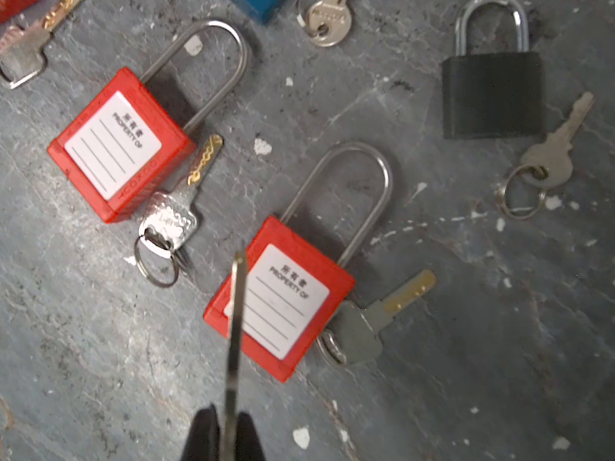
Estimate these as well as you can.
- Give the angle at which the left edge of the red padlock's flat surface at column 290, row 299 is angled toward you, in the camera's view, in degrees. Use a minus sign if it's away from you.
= 2
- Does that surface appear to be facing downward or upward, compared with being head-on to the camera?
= down
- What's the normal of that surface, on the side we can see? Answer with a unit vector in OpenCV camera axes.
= (0.08, 0.07, -0.99)
